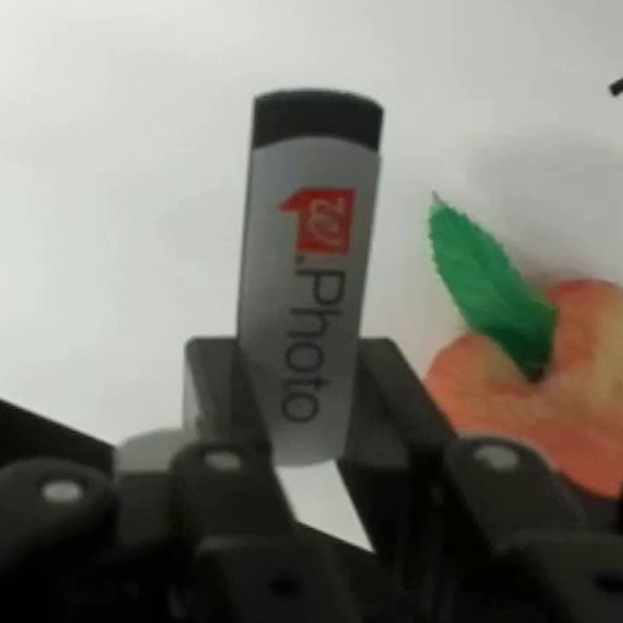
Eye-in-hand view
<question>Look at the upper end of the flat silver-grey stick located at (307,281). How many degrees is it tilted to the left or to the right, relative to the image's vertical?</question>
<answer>Right by 3°</answer>
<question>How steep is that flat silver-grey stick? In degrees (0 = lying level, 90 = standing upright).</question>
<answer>11°</answer>
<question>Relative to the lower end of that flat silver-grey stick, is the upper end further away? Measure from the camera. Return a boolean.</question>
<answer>False</answer>
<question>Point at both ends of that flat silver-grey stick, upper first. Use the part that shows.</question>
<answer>(317,91) and (298,466)</answer>
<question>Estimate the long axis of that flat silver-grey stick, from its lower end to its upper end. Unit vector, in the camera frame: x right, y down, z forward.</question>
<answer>x=0.05, y=-0.98, z=-0.20</answer>
